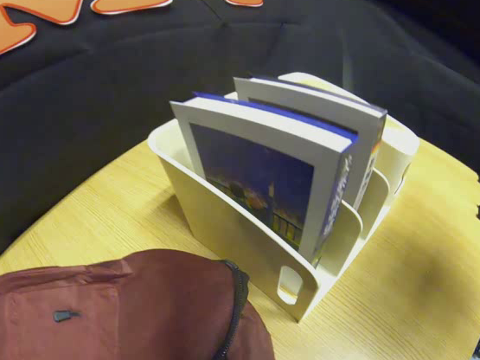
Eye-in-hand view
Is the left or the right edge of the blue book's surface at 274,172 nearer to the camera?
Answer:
The right edge
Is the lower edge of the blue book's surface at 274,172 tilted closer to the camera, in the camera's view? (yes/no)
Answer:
No
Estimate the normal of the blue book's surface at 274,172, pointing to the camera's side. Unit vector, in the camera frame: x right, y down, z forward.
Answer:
[-0.66, 0.52, -0.54]
